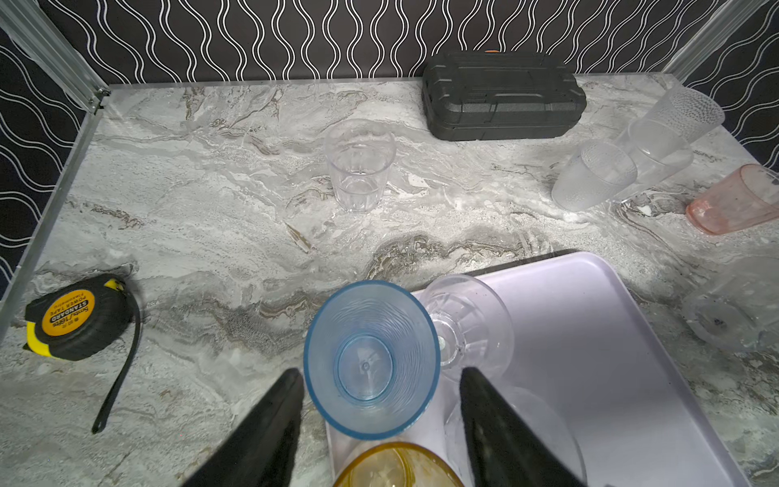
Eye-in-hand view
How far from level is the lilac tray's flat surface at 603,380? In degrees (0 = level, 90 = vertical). 1°
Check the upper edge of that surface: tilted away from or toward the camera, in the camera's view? away from the camera
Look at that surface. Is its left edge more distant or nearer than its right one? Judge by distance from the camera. nearer
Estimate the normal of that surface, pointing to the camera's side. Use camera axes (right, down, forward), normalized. x=0.09, y=-0.44, z=-0.89
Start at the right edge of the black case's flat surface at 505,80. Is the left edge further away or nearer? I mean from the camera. nearer
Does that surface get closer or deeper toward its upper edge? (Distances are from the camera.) deeper
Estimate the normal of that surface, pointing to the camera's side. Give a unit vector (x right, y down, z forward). x=0.10, y=-0.43, z=-0.90
